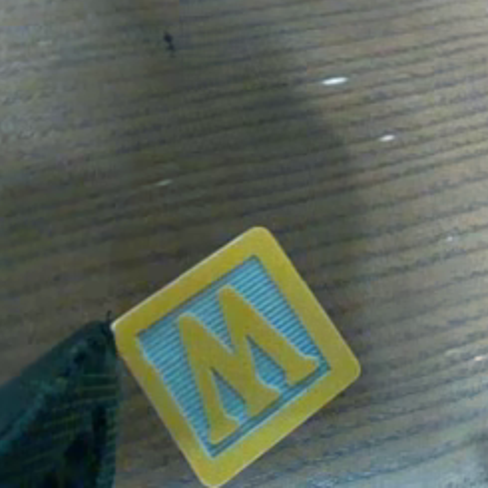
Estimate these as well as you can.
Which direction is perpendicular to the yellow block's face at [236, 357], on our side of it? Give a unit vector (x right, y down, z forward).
(0.07, -0.06, -1.00)
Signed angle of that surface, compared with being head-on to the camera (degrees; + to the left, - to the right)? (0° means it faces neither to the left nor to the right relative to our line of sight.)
-3
